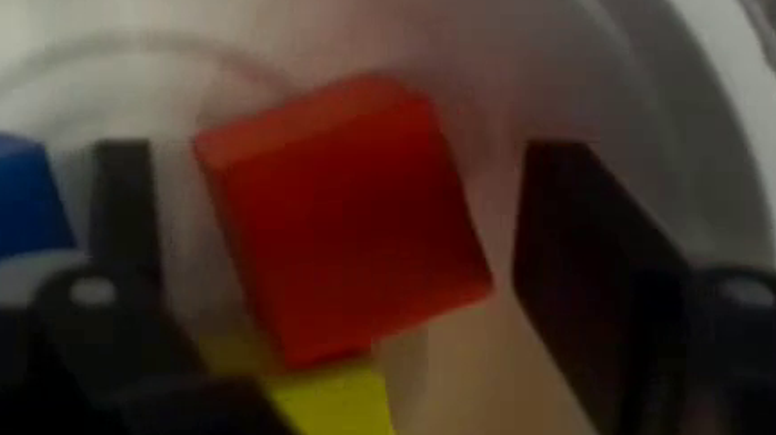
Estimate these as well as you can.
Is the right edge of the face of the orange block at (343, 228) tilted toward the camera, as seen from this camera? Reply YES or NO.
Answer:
NO
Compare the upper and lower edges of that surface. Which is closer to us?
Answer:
The upper edge.
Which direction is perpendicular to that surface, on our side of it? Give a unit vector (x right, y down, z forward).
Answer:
[0.30, 0.14, -0.94]
